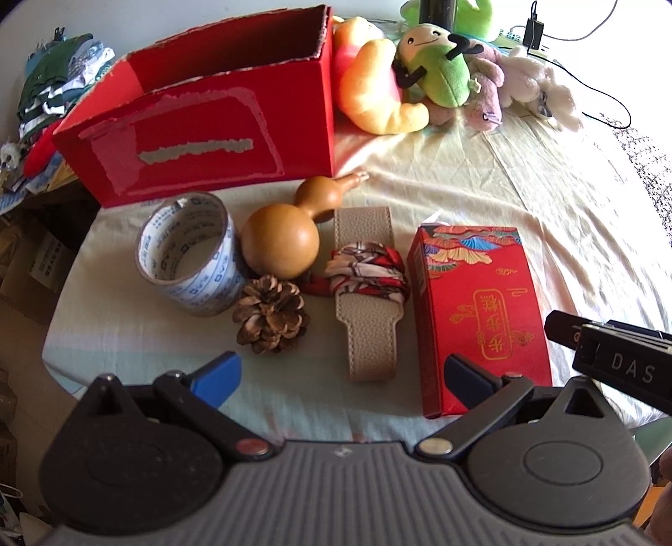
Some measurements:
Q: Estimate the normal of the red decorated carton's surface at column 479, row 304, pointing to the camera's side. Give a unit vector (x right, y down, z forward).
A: x=-0.06, y=-0.47, z=-0.88
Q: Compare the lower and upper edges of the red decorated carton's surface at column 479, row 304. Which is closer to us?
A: lower
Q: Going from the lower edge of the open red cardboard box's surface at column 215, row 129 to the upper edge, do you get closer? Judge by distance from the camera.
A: yes
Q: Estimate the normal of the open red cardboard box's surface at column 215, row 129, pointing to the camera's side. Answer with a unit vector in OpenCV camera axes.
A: x=0.00, y=0.89, z=-0.46
